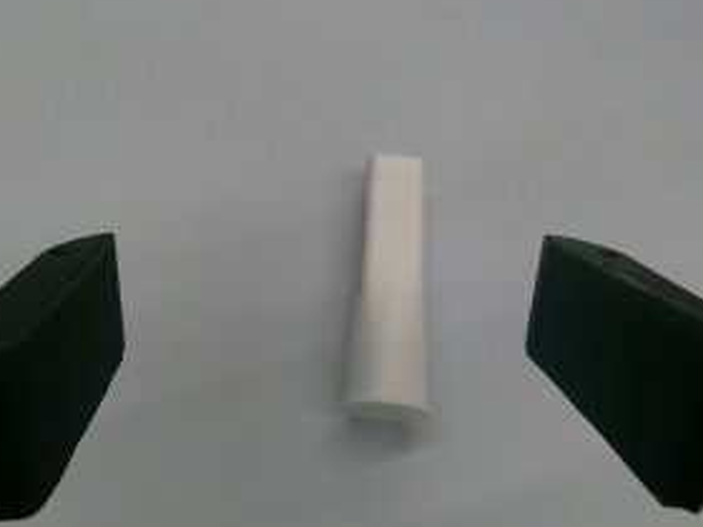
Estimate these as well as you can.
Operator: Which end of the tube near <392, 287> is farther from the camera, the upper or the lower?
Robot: Upper
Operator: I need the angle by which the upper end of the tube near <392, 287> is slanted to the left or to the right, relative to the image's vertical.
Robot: 2 degrees right
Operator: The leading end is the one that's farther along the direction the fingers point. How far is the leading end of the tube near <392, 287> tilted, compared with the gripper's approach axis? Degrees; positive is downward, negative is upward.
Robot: -42
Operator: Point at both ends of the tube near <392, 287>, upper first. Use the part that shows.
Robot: <396, 154> and <388, 422>
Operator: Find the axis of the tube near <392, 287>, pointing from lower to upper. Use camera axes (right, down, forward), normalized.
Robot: x=0.06, y=-0.86, z=0.51
